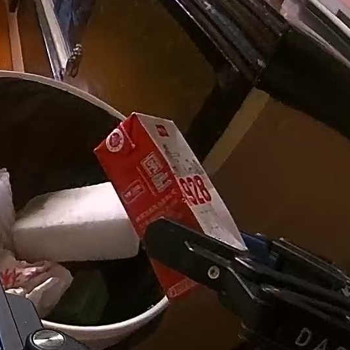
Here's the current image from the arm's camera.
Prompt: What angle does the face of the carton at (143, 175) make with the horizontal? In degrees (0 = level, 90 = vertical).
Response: 75°.

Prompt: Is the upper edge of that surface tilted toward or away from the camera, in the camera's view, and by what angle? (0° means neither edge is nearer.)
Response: Toward the camera by 8°.

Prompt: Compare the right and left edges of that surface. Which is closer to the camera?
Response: The right edge.

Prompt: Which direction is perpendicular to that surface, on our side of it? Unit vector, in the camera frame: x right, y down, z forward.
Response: (-0.30, 0.13, -0.94)

